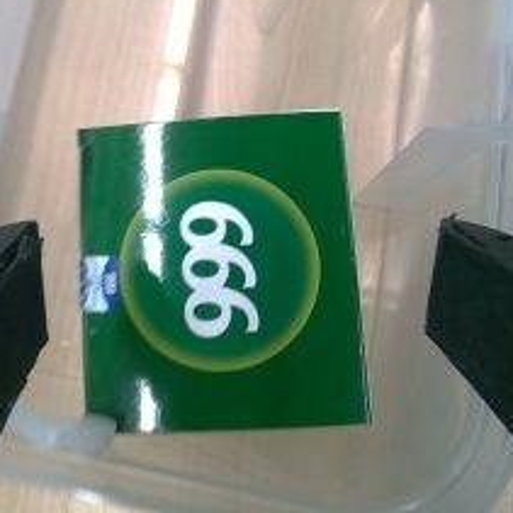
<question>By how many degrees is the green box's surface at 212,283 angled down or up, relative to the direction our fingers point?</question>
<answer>26° up</answer>
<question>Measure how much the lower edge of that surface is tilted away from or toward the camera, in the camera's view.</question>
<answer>1° toward</answer>
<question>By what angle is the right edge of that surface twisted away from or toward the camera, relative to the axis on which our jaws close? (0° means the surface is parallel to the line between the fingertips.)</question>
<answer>6° toward</answer>
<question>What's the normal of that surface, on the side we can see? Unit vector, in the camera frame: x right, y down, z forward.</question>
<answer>x=0.03, y=-0.07, z=-1.00</answer>
